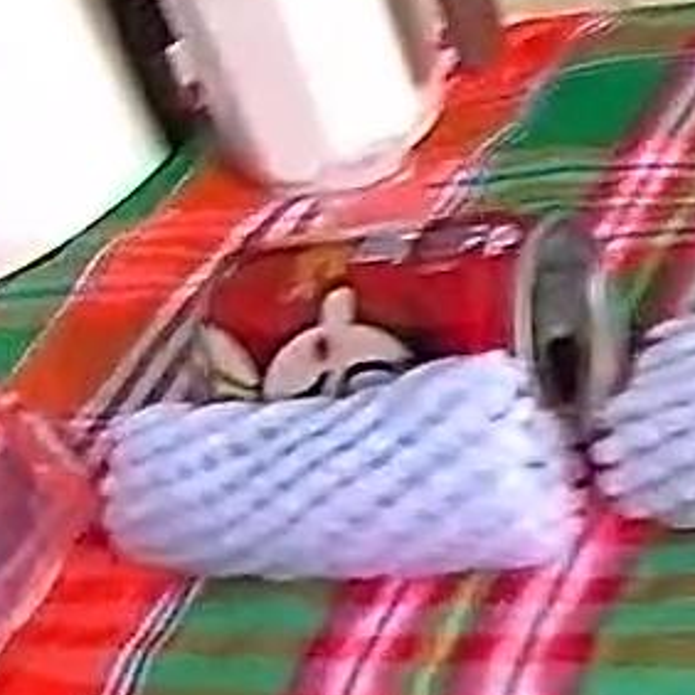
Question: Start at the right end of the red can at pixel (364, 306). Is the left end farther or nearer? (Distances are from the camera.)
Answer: Farther

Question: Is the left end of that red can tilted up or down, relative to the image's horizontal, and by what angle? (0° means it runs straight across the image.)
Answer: Down by 10°

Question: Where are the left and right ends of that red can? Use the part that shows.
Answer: (188, 340) and (542, 275)

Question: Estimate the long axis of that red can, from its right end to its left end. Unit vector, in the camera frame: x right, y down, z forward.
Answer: x=-0.83, y=0.13, z=0.54

